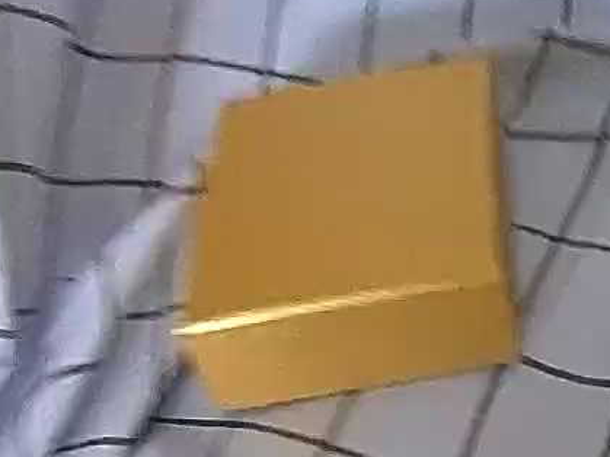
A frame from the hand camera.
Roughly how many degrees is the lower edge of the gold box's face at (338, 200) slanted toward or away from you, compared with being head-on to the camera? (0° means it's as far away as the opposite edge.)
46 deg toward me.

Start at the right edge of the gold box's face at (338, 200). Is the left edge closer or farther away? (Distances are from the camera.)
Farther away.

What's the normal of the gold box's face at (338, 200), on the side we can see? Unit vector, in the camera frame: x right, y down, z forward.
x=-0.28, y=-0.67, z=-0.69

